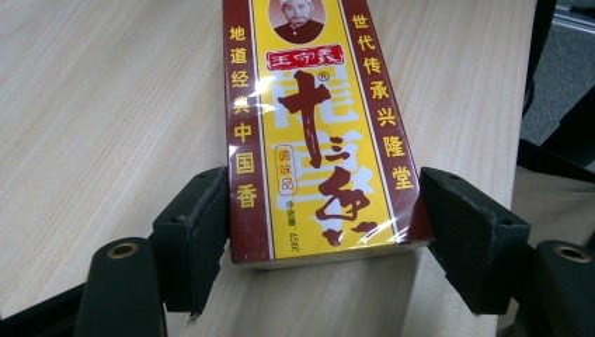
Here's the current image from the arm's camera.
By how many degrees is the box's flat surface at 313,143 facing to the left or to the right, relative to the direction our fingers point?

Left by 1°

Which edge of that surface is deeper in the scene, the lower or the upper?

Upper

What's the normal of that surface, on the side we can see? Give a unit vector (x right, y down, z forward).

x=-0.02, y=-0.37, z=-0.93

